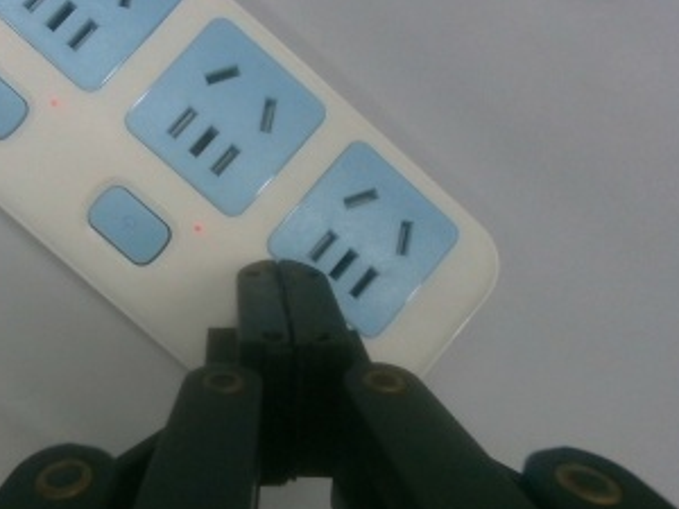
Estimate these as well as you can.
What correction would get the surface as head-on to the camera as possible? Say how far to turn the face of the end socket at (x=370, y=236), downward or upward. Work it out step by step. Normal (right, down, forward): x=0.29, y=-0.05, z=-0.96
Result: turn it 5° down
